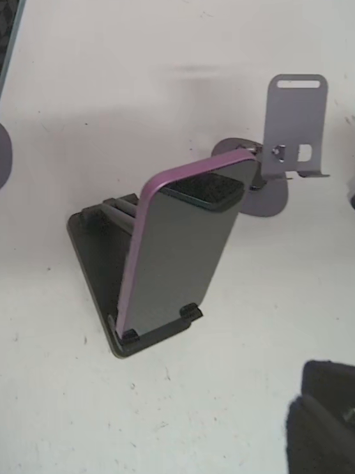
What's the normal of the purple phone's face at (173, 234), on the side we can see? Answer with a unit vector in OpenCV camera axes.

[0.53, 0.72, -0.46]

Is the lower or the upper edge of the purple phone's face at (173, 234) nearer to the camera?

the upper edge

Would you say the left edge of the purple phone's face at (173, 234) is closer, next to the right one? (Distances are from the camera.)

yes

